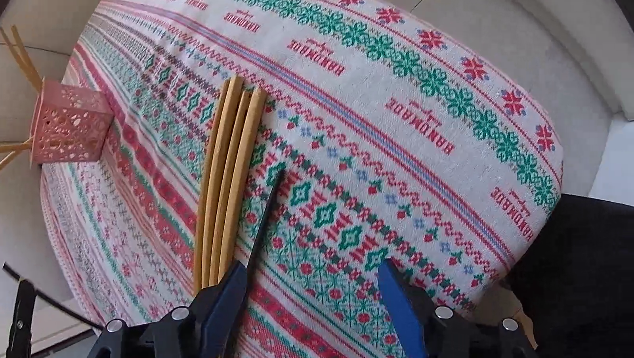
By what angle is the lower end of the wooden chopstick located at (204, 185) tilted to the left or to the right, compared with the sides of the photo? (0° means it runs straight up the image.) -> 8° left.
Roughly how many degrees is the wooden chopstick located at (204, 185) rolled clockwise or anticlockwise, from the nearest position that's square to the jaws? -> 11° clockwise.
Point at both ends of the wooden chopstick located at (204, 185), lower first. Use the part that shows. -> (197, 293) and (226, 79)
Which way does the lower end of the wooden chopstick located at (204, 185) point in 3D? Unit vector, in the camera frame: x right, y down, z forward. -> [-0.20, 0.98, 0.04]
